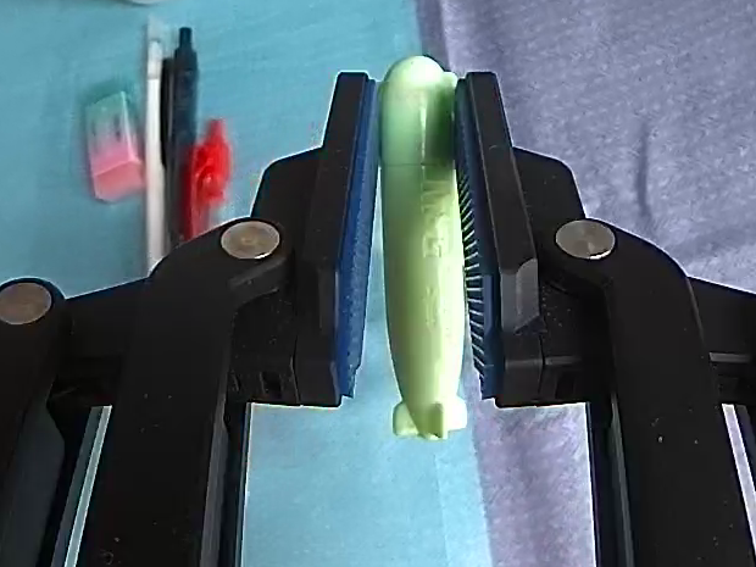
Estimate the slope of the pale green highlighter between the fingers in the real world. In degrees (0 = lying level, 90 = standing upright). 15°
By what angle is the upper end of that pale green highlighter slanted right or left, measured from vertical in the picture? Left by 3°
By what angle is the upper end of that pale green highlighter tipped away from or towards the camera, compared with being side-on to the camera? Towards by 5°
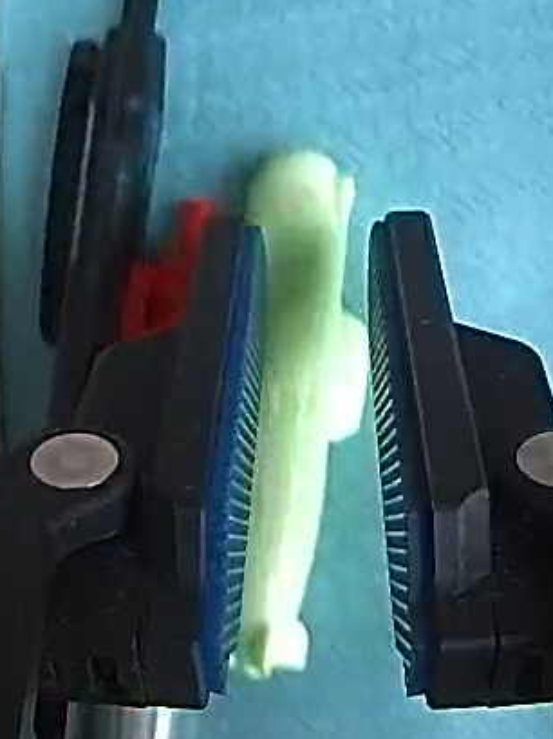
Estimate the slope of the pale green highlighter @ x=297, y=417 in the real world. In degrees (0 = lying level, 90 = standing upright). 4°
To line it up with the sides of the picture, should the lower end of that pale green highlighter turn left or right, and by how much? Turn it right by 6°
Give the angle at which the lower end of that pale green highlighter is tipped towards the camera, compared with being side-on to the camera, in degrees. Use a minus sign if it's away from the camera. 5
